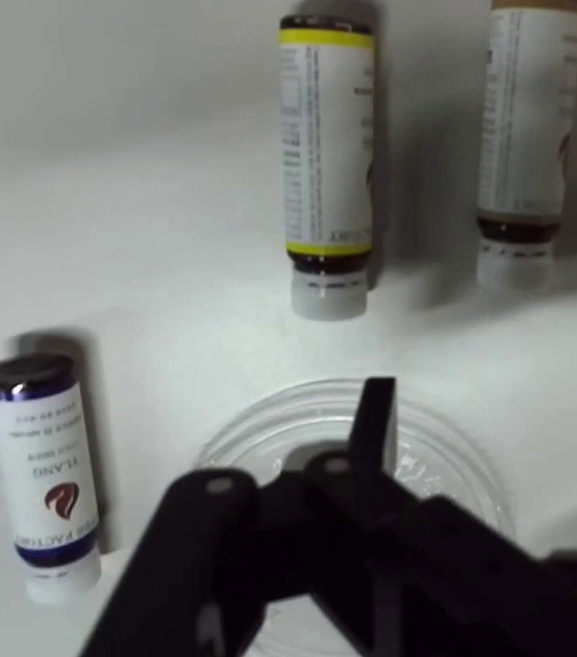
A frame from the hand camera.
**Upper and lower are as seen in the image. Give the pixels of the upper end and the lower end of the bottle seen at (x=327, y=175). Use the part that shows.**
(x=320, y=16) and (x=333, y=319)

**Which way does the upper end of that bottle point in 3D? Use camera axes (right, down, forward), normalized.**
[-0.06, -0.94, -0.34]

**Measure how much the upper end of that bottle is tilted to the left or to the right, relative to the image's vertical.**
To the left by 2 degrees

